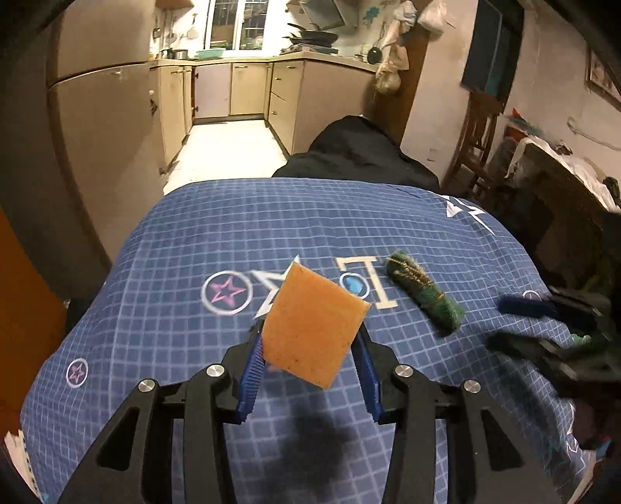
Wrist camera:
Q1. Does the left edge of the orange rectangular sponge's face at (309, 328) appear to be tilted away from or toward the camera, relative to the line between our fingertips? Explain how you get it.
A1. Normal (right, down, forward): [-0.20, -0.18, -0.96]
Line between the fingertips: [1.00, 0.01, 0.01]
Result: Away

